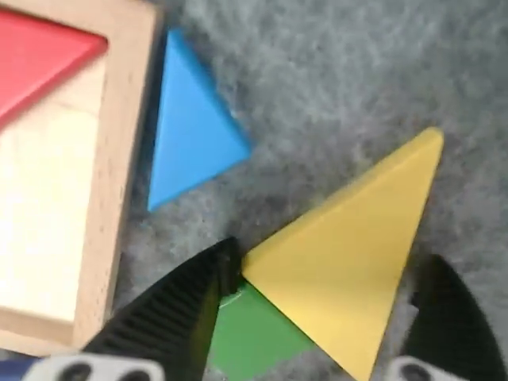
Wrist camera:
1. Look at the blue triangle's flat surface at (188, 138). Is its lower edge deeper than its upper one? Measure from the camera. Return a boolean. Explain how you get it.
Normal (right, down, forward): [-0.03, 0.44, -0.90]
Result: true
